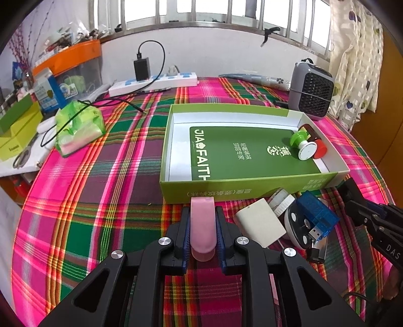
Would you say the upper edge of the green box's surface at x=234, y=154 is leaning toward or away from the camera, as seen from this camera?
away
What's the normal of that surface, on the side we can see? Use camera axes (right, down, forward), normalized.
x=0.03, y=-0.68, z=-0.73
